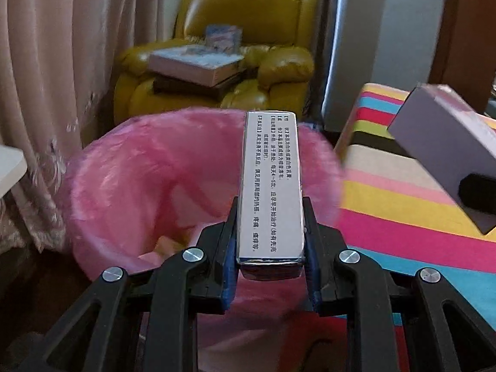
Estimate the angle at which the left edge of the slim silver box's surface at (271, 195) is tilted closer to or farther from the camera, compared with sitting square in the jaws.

Closer to the camera by 2 degrees

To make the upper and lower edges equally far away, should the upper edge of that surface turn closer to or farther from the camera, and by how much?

Turn it closer to the camera by 27 degrees

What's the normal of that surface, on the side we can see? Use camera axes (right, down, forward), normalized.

[-0.04, -0.49, -0.87]

